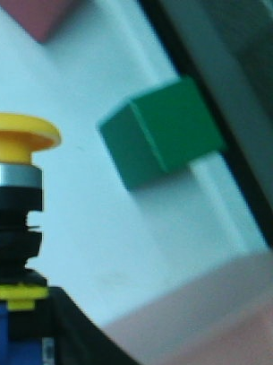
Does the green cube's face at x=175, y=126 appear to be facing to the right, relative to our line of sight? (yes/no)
yes
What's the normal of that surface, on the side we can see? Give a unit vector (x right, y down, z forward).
(0.47, -0.19, -0.86)
